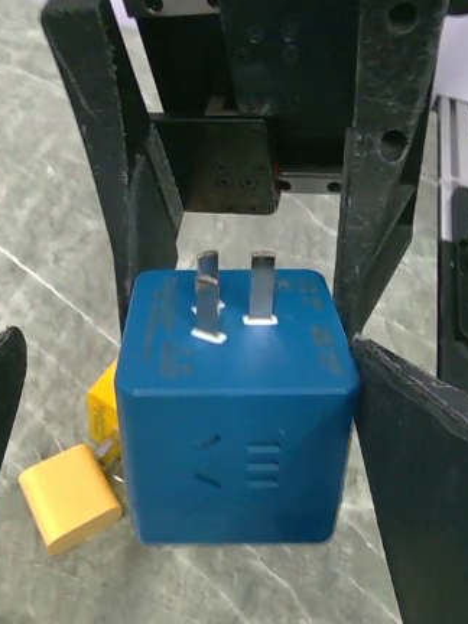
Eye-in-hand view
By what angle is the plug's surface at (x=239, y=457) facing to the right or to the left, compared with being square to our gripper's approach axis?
0 degrees
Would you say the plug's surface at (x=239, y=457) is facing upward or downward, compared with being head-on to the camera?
down
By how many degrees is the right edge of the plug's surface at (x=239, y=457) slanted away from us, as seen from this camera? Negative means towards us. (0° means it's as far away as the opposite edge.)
2
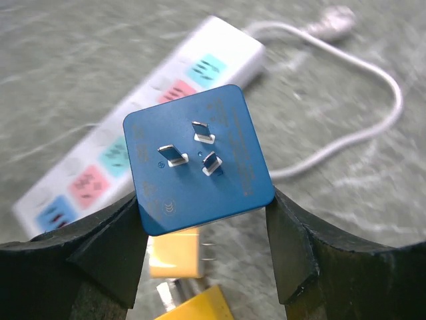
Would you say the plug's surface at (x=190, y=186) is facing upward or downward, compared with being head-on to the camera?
up
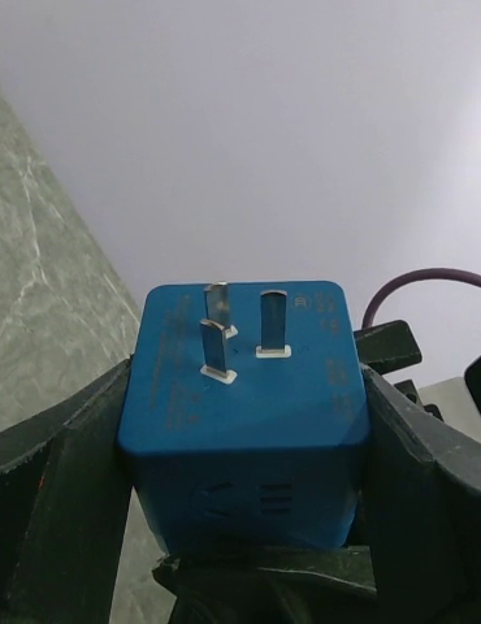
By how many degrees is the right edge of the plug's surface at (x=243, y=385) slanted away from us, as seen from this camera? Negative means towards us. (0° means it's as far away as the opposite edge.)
-2
